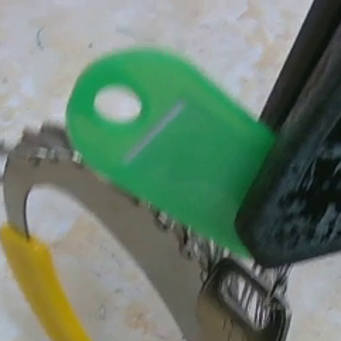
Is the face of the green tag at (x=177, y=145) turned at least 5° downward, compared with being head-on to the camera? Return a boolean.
True
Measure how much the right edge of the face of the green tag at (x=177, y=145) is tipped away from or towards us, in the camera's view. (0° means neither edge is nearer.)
Away from us by 2°
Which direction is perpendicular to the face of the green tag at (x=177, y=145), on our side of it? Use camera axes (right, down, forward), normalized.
[0.03, 0.53, -0.85]
